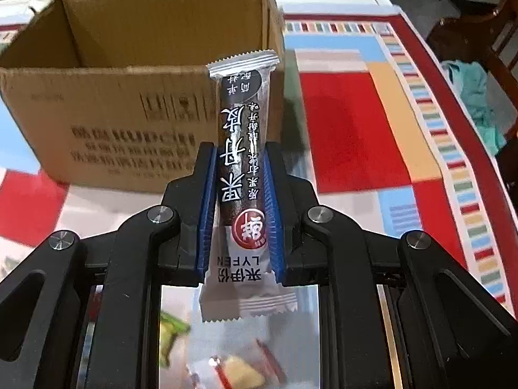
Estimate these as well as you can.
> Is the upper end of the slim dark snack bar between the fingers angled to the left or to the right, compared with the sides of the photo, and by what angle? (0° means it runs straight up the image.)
1 deg right
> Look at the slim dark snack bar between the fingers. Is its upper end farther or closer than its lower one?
farther
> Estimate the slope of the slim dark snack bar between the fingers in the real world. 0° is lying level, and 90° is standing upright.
16 deg
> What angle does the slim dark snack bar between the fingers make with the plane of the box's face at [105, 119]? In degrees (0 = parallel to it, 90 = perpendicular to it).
73 deg
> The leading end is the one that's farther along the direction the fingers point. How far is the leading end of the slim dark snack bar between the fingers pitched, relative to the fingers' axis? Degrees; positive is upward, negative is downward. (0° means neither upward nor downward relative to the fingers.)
38
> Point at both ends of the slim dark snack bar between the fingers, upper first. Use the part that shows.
[244, 50] and [241, 321]
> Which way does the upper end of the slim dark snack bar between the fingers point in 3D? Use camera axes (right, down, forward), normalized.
[-0.01, -0.97, 0.24]
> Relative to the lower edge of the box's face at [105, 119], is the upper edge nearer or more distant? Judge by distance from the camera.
nearer
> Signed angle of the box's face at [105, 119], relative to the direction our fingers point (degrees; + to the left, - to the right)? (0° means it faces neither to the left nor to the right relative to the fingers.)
2
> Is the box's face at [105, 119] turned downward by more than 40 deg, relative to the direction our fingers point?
no
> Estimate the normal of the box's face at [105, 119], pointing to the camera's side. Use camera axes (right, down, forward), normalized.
[0.02, 0.86, -0.51]
